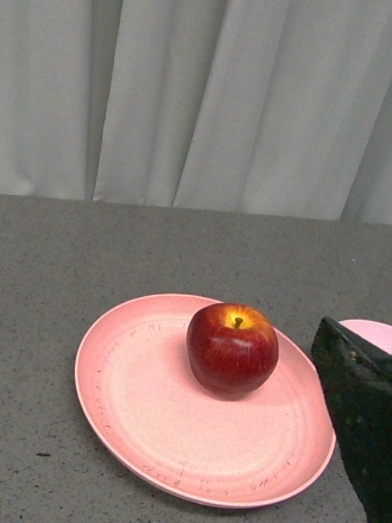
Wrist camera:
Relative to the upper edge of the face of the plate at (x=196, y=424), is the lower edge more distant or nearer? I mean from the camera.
nearer
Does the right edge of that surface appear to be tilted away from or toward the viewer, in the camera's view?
away
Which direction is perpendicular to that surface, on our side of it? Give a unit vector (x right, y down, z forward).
x=0.22, y=-0.80, z=-0.56
